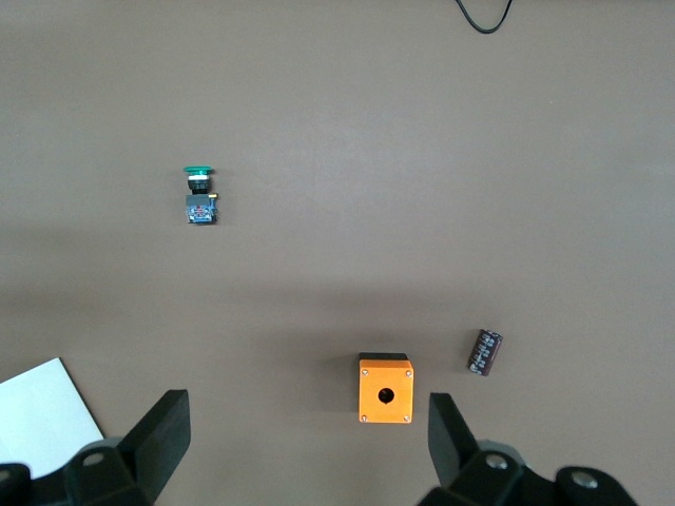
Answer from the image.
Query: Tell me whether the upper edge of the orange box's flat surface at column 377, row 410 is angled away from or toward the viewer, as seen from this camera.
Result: toward the viewer
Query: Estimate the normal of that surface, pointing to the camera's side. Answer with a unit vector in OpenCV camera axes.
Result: (-0.08, 0.11, -0.99)
